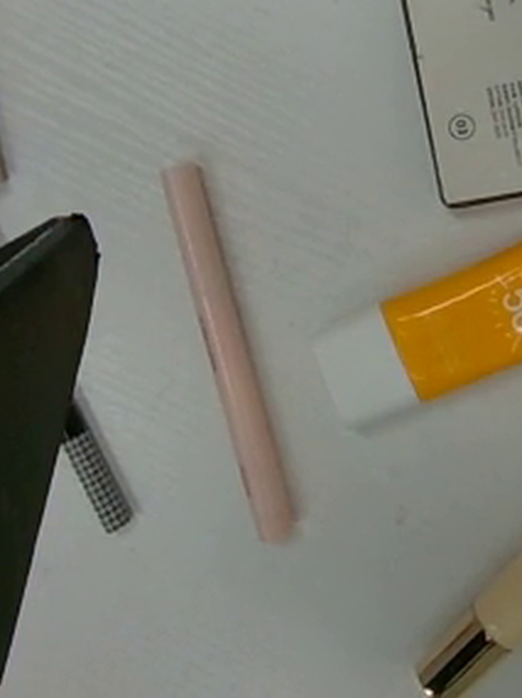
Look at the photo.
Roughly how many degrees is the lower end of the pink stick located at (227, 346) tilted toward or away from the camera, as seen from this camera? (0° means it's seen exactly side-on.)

9 degrees away.

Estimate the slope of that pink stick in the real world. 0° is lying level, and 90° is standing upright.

0 degrees.

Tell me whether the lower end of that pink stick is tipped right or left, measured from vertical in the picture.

Right.

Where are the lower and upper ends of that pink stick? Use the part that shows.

(281, 543) and (178, 162)

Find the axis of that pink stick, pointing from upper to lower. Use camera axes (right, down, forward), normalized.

[0.27, 0.95, 0.17]

